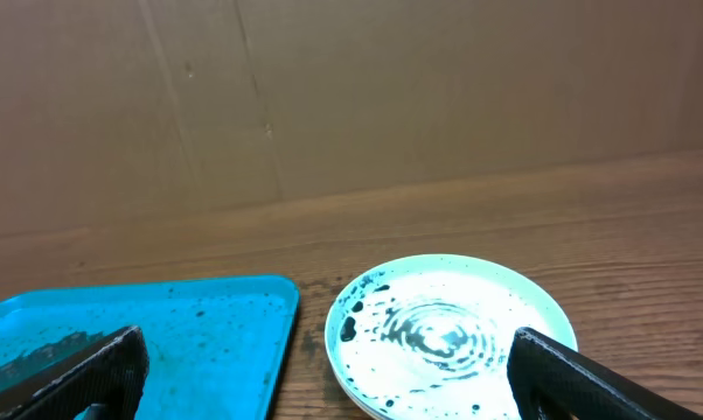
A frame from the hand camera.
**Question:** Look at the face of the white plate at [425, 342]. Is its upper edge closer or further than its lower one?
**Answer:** Further.

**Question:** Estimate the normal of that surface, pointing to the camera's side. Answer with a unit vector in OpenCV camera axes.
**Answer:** (-0.14, -0.88, -0.46)

